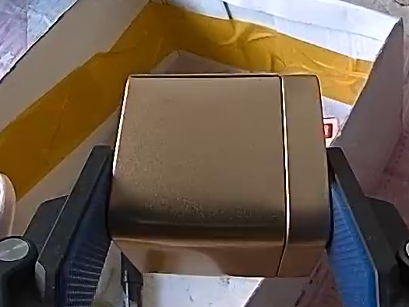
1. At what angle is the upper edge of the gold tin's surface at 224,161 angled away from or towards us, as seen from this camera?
25 deg away.
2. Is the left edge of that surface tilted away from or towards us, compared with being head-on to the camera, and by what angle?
3 deg away.
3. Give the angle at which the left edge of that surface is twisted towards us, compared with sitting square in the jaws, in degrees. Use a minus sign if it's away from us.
-4
